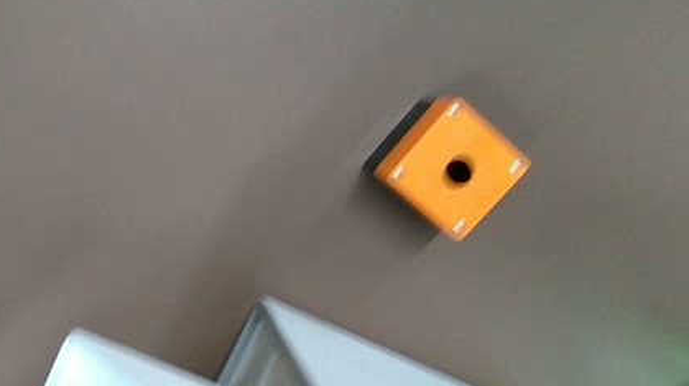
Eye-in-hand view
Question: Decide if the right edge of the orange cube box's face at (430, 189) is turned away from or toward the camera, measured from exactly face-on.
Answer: Away

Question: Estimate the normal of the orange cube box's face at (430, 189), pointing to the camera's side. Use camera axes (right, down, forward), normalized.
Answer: (0.26, 0.17, -0.95)

